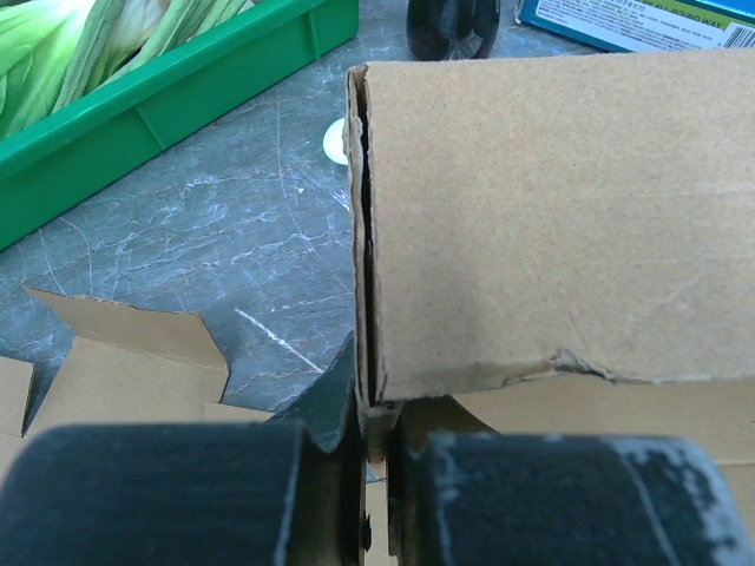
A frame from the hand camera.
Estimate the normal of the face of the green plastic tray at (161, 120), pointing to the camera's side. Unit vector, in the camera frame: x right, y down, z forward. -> [0.66, 0.73, -0.19]
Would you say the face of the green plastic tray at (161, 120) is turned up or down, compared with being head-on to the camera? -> down
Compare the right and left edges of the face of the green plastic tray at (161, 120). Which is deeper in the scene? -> right
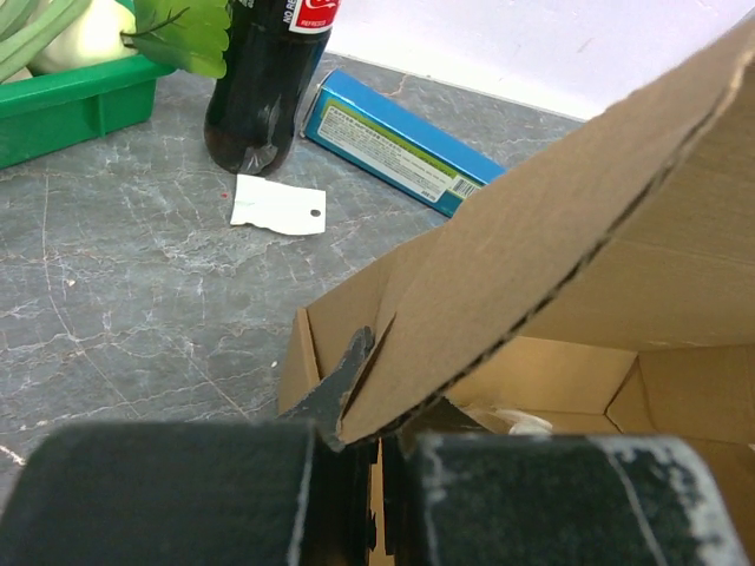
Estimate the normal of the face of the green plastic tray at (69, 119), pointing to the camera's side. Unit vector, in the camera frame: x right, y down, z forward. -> [0.65, 0.76, 0.06]
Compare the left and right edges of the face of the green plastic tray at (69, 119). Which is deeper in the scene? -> right
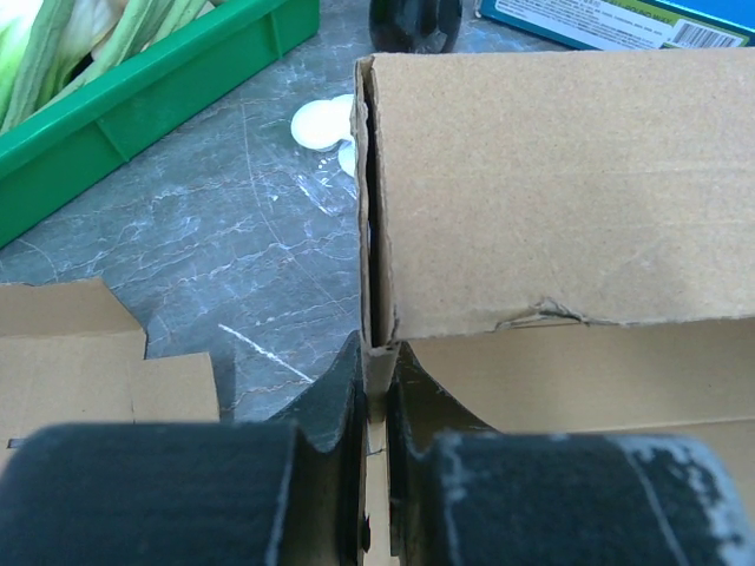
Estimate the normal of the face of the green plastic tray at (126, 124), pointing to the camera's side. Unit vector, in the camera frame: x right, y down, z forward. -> [0.71, 0.70, -0.10]
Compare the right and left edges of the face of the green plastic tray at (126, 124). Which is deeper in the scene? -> right
